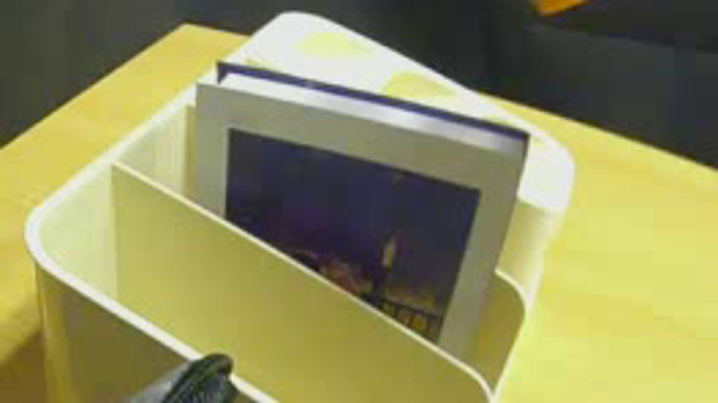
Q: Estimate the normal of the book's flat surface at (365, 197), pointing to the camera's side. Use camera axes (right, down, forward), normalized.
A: (-0.30, 0.48, -0.83)
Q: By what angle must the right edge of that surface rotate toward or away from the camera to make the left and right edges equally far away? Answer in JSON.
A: {"turn": "away", "degrees": 20}
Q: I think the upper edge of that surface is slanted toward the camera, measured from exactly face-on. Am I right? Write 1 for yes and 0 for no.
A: 1
